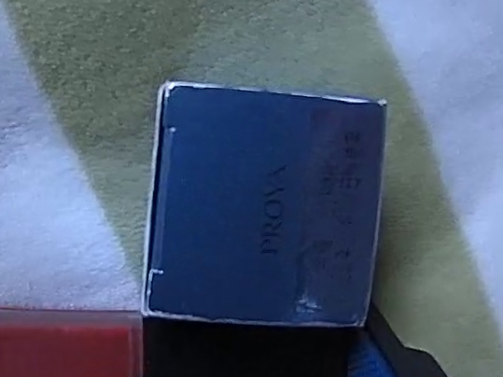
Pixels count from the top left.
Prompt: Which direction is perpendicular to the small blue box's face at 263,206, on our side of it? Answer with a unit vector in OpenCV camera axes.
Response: [0.13, 0.02, -0.99]

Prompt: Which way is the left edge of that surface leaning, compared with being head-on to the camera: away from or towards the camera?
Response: Towards

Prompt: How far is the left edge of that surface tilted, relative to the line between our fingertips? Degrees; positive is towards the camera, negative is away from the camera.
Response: -5

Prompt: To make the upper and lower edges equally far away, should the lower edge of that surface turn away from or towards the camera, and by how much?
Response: Turn it 3° towards the camera

